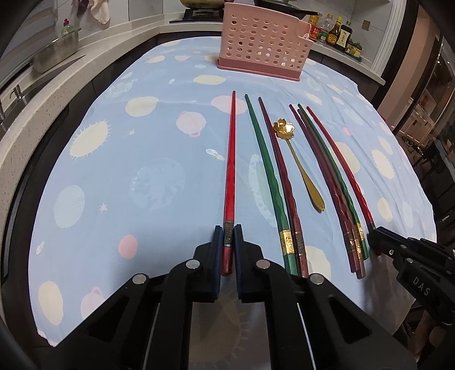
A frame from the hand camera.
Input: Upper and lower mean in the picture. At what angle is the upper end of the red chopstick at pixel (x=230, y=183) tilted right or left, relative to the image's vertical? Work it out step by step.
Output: Ends: upper (x=233, y=90); lower (x=226, y=275)
Result: Right by 2°.
